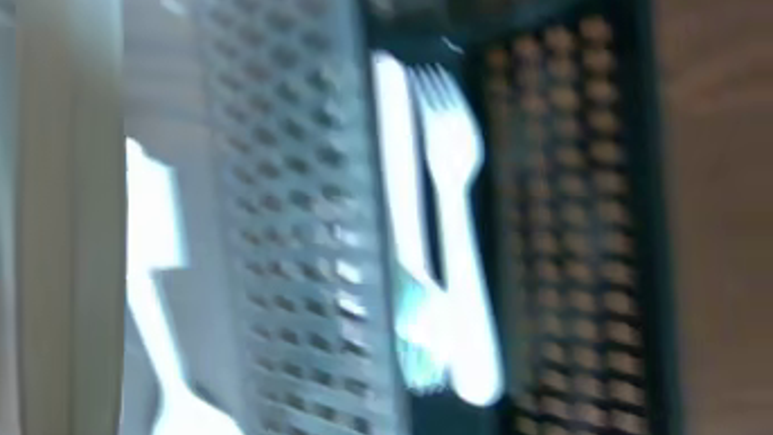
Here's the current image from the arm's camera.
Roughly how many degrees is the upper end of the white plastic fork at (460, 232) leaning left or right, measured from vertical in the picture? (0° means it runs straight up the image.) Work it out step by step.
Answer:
Ends: upper (438, 63); lower (480, 404)
Result: 7° left
